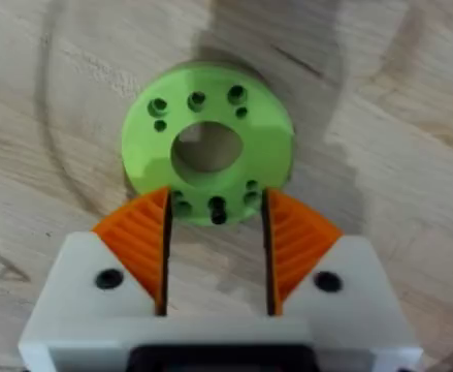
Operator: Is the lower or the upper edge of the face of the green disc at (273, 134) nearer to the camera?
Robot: Upper
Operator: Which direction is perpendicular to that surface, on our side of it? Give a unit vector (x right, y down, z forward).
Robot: [0.03, 0.48, -0.88]
